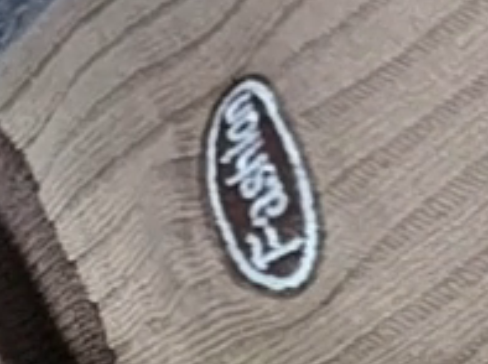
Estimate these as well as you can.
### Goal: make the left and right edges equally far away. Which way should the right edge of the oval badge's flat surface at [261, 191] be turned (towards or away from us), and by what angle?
turn it 29° away from us

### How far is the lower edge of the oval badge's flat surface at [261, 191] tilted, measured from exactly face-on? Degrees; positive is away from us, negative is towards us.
-6

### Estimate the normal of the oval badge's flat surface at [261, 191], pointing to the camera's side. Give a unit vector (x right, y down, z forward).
x=-0.50, y=-0.10, z=-0.86

